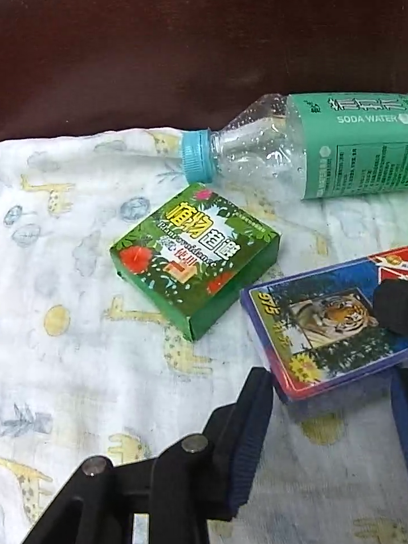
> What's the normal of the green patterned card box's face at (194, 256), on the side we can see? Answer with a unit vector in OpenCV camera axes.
x=-0.13, y=-0.58, z=-0.81
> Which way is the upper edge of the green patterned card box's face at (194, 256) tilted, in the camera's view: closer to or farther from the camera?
Farther from the camera
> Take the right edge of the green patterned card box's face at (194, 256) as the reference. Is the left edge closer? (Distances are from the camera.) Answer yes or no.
No
